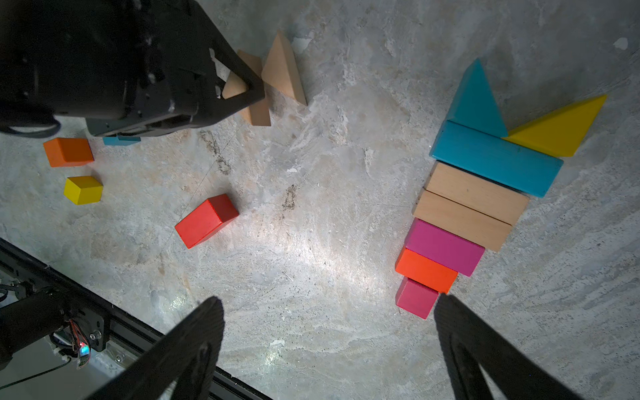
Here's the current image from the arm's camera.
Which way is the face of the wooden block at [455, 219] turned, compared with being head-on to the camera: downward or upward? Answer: down
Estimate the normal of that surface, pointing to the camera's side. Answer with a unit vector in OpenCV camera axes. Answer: (-0.27, 0.15, -0.95)
